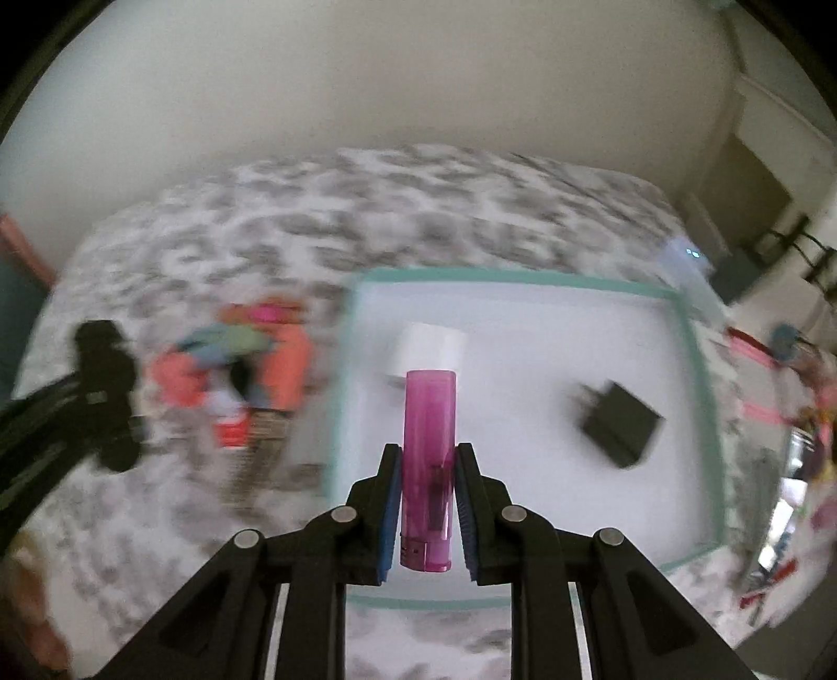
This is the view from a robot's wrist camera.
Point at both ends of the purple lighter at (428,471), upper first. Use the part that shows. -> (432,370) and (424,572)
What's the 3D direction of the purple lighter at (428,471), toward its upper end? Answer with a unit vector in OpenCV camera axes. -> [0.04, -0.94, 0.32]
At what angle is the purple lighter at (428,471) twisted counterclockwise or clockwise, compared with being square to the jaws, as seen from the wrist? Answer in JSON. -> {"direction": "clockwise", "degrees": 2}
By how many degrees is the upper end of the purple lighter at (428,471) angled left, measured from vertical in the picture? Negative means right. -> -2
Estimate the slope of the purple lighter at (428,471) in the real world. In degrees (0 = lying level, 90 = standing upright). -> 9 deg
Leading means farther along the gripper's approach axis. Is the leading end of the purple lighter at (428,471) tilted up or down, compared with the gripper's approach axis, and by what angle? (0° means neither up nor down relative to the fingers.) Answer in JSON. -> {"direction": "up", "degrees": 61}
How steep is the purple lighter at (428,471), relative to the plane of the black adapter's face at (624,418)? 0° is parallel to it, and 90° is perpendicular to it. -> 12 deg
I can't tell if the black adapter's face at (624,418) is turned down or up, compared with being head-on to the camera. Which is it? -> Up
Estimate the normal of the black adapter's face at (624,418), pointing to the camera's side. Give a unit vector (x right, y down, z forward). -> [-0.14, -0.52, -0.84]
